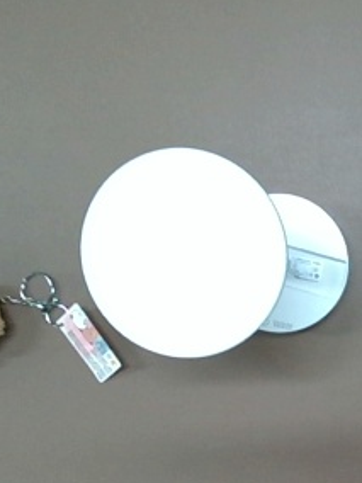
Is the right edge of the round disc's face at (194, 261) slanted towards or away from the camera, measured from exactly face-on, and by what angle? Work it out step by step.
Normal (right, down, forward): (-0.30, -0.03, -0.95)
Result: 16 deg towards the camera
